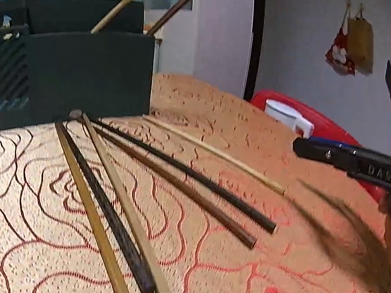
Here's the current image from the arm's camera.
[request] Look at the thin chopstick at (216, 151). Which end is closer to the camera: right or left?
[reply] Right.
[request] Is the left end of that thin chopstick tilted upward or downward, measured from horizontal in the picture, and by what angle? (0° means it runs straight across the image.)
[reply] Up by 28°.
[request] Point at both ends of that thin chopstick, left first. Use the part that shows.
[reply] (143, 116) and (284, 193)
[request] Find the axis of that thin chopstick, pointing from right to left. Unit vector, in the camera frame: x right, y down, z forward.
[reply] [-0.83, -0.40, 0.40]
